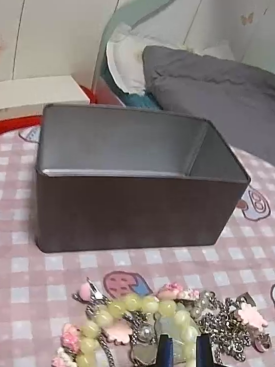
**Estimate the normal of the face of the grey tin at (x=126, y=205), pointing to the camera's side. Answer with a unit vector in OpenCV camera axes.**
(0.20, 0.64, -0.74)

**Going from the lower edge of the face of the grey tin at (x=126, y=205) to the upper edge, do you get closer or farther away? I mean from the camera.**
Closer.

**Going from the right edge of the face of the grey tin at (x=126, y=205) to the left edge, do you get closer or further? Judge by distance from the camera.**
Closer.

